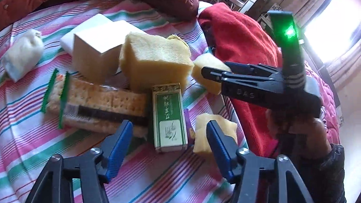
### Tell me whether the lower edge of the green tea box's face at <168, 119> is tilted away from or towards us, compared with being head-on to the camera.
Towards.

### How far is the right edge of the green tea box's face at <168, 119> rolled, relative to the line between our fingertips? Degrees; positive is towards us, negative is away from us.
5

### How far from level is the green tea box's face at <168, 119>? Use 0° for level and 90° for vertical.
27°.

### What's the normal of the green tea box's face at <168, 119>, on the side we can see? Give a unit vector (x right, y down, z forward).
(-0.01, -0.47, -0.88)

